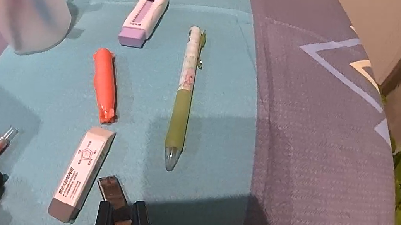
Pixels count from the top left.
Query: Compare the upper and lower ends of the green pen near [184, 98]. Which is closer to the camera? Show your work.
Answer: Ends: upper [197, 26]; lower [168, 171]
Axis, lower to upper (right, down, forward): [0.14, -0.83, 0.53]
Result: The lower end.
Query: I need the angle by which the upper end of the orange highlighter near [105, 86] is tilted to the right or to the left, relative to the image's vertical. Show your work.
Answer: Ends: upper [102, 48]; lower [108, 124]
Result: 5 degrees to the left.
